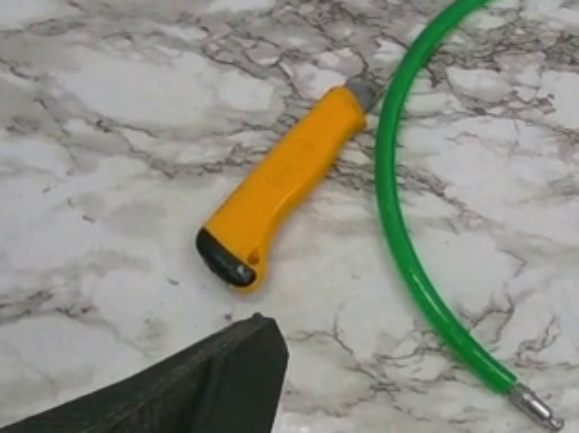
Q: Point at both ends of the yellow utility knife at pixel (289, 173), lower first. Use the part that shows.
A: (207, 270) and (368, 79)
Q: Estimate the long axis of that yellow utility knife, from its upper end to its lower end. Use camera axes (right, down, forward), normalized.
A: [-0.58, 0.74, -0.35]
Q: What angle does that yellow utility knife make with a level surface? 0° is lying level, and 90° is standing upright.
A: 4 degrees
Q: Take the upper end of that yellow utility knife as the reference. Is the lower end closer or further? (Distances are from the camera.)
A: closer
